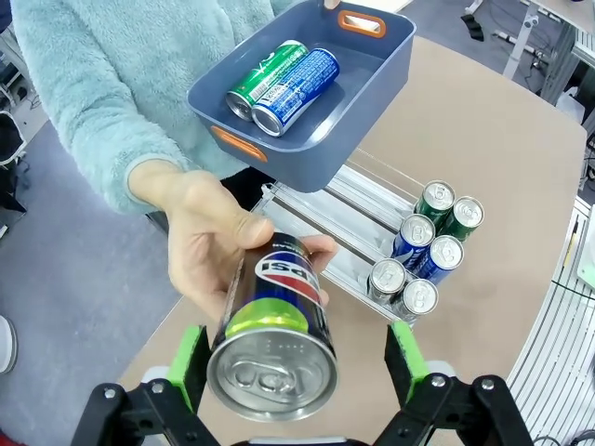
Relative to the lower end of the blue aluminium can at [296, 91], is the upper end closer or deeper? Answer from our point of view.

Deeper.

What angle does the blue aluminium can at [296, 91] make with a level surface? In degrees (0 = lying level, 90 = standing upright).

0 degrees.

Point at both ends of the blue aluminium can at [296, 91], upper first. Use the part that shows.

[333, 55] and [260, 128]

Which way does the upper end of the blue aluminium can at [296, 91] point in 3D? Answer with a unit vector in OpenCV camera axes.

(0.59, -0.77, 0.25)

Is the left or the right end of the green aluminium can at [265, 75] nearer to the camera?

Left.

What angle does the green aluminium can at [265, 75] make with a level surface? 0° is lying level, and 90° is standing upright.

0 degrees.

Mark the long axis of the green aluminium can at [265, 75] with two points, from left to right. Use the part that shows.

[229, 108] and [301, 43]

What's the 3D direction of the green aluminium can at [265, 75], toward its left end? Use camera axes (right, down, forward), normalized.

(-0.61, 0.76, -0.24)

